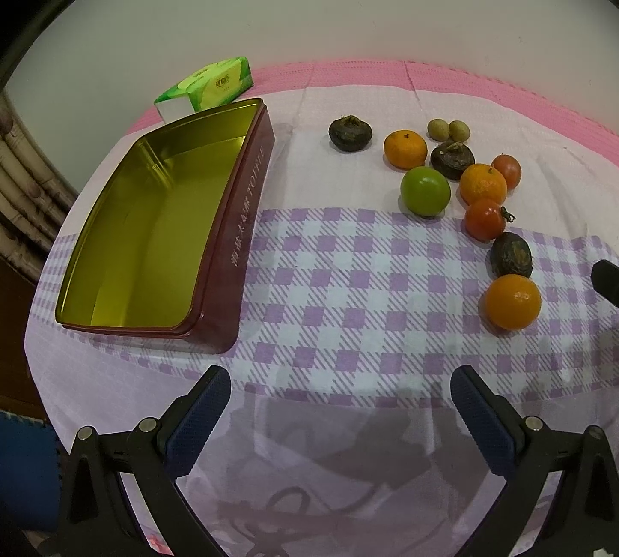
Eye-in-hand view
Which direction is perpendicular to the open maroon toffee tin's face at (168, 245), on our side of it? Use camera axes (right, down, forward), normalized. [-0.16, -0.42, -0.89]
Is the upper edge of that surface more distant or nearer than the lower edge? More distant.
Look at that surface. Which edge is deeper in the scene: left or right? Left.
